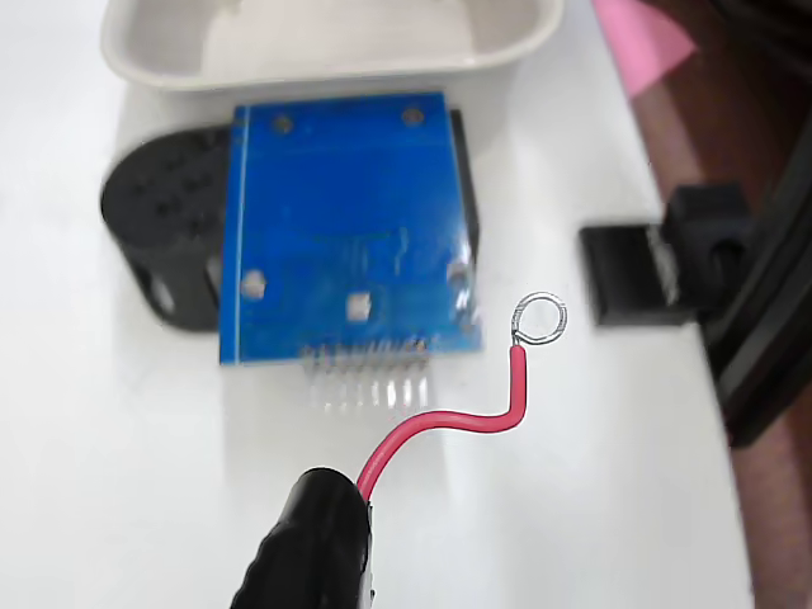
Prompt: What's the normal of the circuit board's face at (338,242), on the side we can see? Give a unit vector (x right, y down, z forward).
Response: (-0.02, -0.57, -0.82)

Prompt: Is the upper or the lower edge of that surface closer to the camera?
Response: lower

